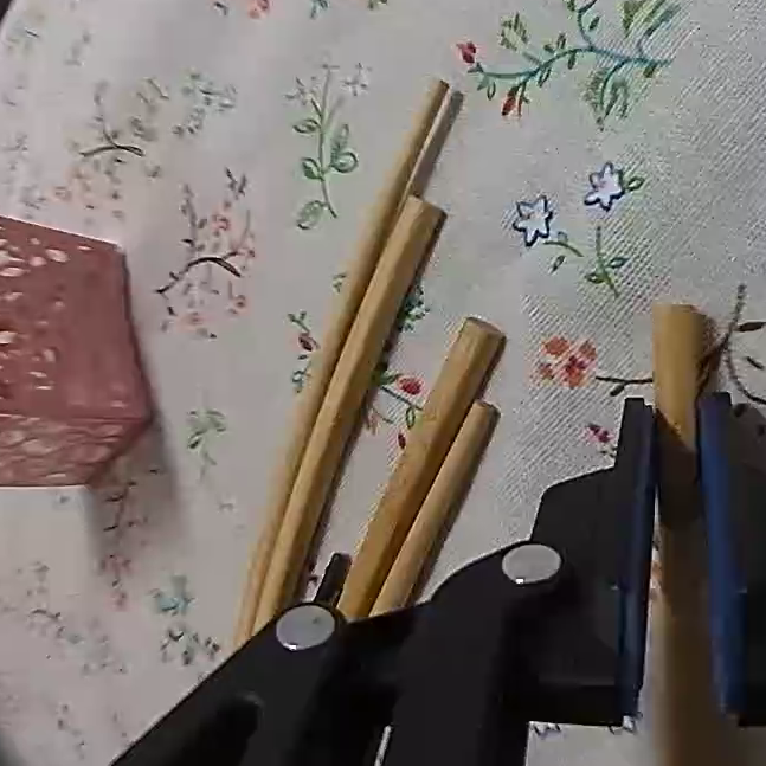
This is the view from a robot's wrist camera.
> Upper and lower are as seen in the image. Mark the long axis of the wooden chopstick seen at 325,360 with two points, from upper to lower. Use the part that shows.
445,83 and 239,646
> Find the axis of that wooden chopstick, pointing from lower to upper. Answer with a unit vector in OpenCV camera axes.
x=0.36, y=-0.88, z=-0.31
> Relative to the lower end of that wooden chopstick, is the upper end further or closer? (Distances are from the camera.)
Closer.
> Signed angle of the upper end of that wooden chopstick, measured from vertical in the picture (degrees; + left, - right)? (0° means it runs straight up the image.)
-20
